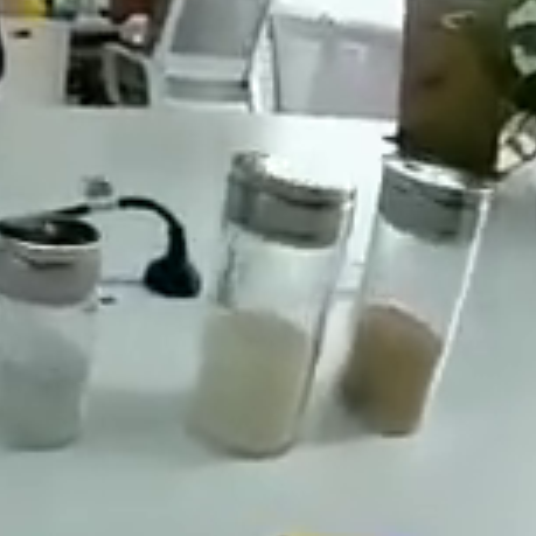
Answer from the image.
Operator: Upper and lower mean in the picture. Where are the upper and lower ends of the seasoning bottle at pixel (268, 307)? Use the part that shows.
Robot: (289, 158) and (238, 454)
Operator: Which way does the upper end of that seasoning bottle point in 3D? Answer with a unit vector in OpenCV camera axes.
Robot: x=0.14, y=-0.93, z=-0.34
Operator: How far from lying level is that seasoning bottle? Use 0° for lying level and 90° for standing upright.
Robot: 87°.
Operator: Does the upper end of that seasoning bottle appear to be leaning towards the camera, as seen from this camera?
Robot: Yes.
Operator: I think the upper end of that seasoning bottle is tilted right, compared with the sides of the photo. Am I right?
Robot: Yes.
